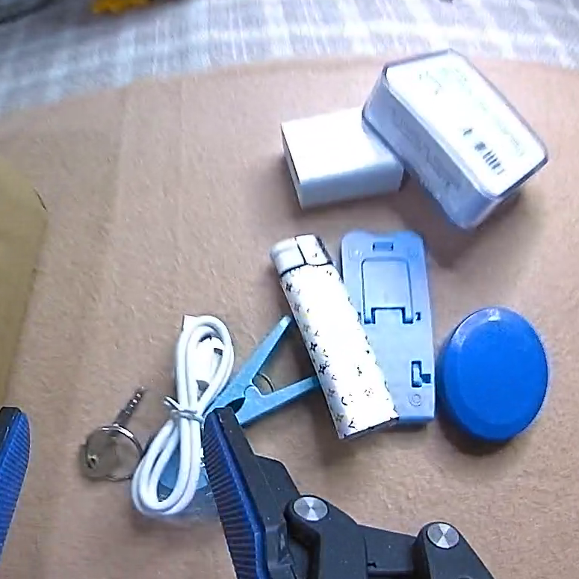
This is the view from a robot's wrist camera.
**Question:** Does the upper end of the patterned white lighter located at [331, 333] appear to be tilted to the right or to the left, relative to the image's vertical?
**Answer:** to the left

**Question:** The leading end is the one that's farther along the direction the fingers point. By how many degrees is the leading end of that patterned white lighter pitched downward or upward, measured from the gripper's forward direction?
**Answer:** upward by 41°

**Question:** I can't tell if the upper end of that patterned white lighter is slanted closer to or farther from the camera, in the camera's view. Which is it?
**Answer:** farther from the camera

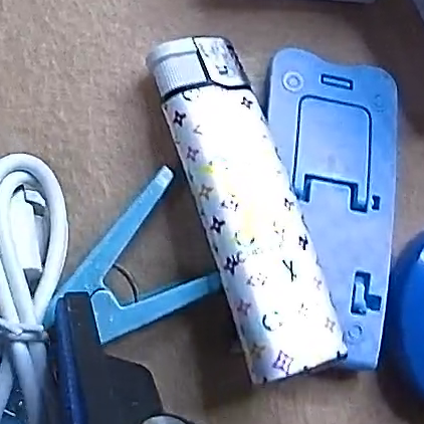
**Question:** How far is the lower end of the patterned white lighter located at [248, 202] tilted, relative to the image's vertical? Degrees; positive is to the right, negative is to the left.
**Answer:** 20

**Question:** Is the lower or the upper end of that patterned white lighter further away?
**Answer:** the upper end

